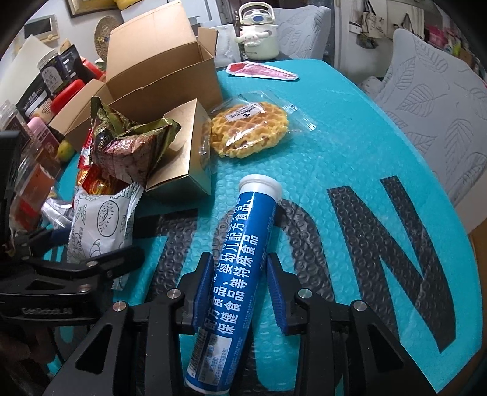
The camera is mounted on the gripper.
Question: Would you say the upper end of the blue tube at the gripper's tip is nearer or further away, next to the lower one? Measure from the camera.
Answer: Further away.

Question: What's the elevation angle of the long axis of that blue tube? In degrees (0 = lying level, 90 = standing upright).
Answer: 4 degrees.

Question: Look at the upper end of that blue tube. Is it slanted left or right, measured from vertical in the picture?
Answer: Right.

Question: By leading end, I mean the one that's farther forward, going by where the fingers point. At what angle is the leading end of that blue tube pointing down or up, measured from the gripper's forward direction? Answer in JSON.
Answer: {"direction": "up", "degrees": 43}

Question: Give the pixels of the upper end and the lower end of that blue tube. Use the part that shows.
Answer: column 263, row 175 and column 204, row 393

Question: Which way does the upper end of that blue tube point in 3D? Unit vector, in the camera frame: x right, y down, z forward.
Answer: (0.23, -0.79, 0.56)

